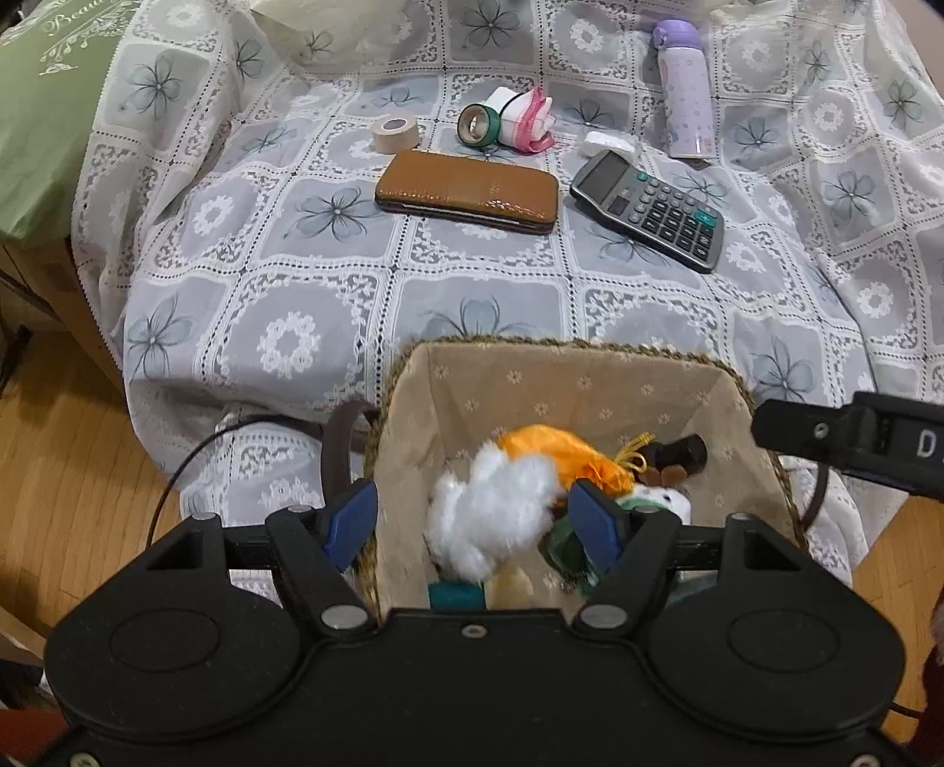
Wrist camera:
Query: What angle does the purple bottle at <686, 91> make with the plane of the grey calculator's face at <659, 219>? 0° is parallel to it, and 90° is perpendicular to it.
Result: 55°.
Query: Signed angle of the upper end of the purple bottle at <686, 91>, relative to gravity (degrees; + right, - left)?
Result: -27
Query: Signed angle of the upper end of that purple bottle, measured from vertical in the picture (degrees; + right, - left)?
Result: -8
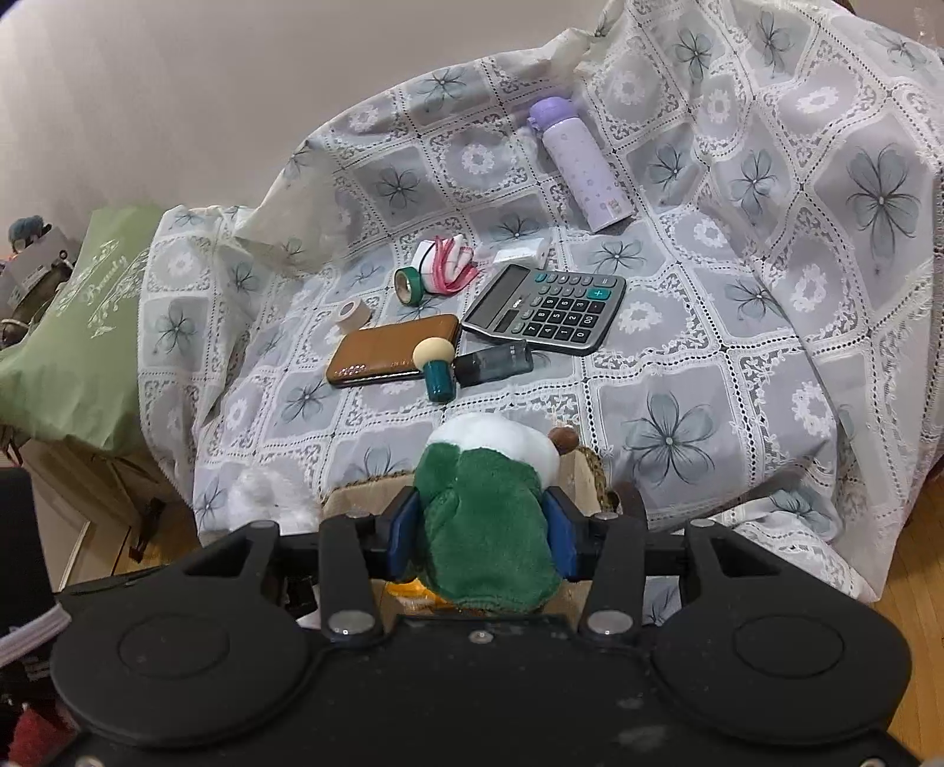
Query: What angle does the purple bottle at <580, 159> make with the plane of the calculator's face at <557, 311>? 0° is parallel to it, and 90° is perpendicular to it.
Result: 55°.
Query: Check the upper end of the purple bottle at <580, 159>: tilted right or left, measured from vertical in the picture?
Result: Left.
